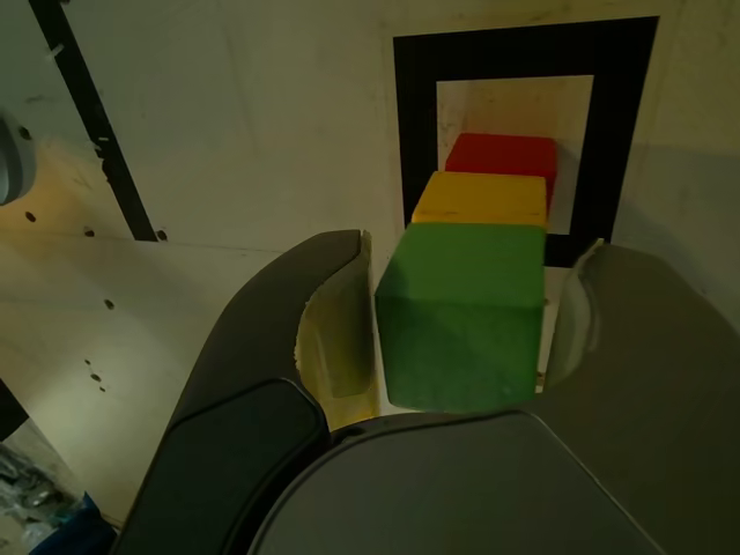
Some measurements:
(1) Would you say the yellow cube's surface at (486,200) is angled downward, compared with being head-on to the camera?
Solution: no
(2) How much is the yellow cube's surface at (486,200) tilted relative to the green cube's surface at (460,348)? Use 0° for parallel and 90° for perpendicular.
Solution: 81°
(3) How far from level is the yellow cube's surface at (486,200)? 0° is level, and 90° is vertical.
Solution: 89°
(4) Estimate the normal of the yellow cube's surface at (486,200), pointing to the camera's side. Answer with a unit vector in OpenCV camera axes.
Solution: [-0.07, -0.82, -0.57]
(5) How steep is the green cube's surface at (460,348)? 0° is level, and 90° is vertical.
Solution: 8°
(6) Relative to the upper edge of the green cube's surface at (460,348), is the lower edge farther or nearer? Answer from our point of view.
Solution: farther
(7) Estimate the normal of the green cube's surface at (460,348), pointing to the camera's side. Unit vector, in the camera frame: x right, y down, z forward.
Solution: [-0.25, 0.43, -0.87]
